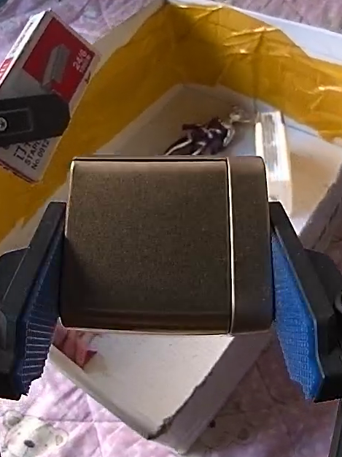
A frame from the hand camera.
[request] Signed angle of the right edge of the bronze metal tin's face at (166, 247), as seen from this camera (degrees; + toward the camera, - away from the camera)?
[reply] 5
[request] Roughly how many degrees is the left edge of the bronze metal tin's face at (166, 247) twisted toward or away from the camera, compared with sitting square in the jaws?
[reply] 6 deg away from the camera
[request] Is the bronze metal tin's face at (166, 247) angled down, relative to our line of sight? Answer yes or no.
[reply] no
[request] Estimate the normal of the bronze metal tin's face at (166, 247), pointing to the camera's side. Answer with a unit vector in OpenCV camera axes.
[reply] [-0.08, -0.25, -0.96]
